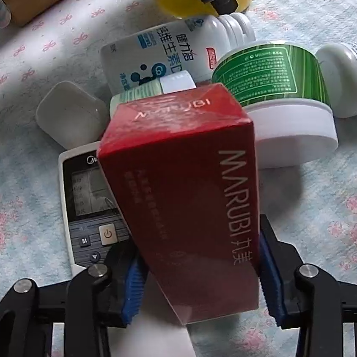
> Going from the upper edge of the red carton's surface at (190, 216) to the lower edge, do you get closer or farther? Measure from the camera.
farther
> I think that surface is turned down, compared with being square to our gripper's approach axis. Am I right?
yep
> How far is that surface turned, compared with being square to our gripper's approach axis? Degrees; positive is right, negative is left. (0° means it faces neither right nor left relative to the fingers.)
7
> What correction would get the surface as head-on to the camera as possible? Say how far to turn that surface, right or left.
turn it left by 6 degrees
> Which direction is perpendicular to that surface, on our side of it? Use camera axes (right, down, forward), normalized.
(0.04, 0.57, -0.82)
